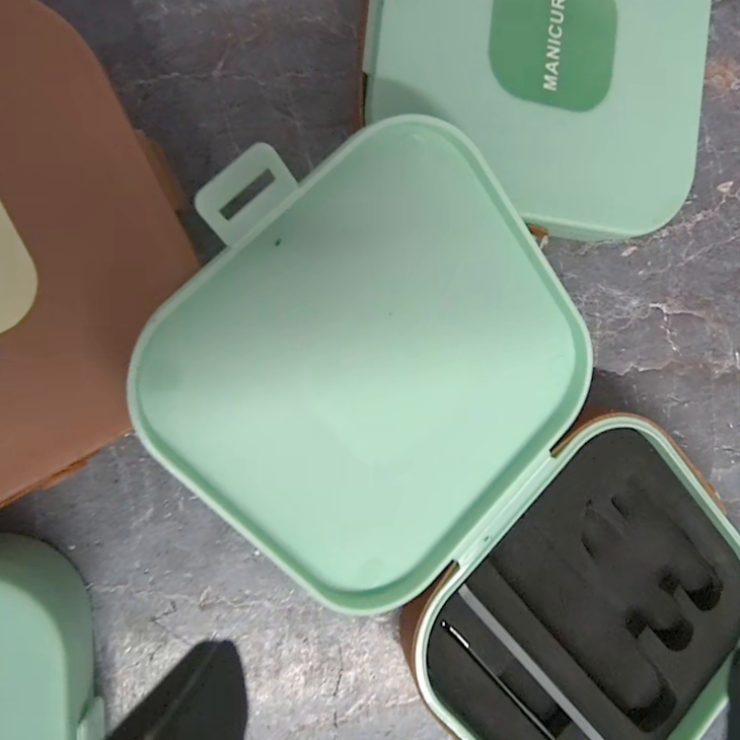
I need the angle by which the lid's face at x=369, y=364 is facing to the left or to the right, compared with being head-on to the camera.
to the right by 19°
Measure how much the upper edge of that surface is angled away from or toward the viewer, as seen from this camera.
toward the viewer by 15°
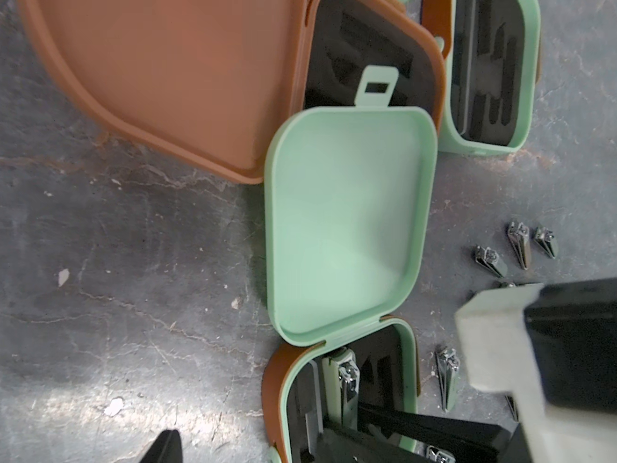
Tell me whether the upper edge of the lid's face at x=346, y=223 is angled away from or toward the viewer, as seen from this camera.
toward the viewer
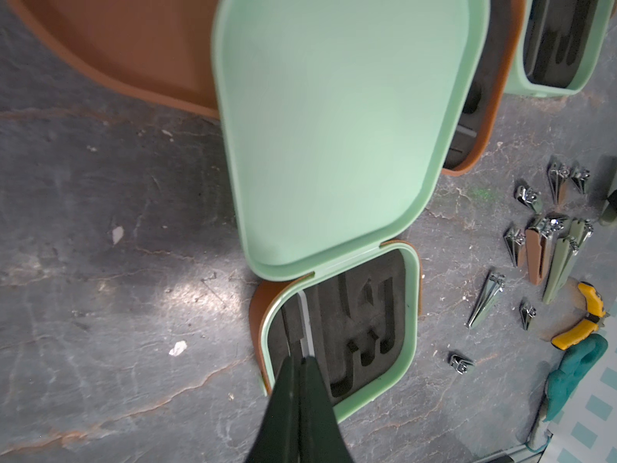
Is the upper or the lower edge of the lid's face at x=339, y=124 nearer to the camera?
the upper edge
